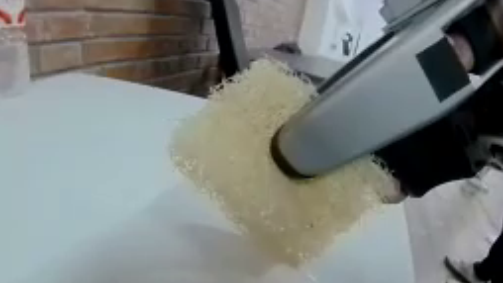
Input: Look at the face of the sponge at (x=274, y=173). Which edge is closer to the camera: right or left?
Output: the left edge
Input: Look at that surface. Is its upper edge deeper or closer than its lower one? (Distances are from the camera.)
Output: deeper
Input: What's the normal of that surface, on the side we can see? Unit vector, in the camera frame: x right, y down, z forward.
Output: [0.31, -0.24, -0.92]
